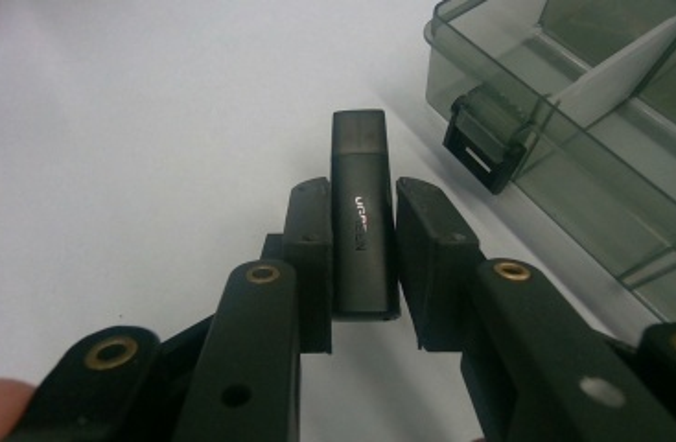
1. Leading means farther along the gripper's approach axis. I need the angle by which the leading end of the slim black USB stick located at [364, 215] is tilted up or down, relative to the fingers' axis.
42 deg up
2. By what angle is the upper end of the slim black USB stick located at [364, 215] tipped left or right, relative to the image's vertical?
3 deg left
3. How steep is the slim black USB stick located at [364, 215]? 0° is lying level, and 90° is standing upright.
4 deg
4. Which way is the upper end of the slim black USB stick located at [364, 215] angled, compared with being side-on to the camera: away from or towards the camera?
away from the camera
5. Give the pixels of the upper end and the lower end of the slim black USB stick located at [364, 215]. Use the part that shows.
[359, 110] and [369, 319]
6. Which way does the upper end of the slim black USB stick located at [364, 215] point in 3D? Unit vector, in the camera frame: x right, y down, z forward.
[-0.01, -0.87, 0.49]
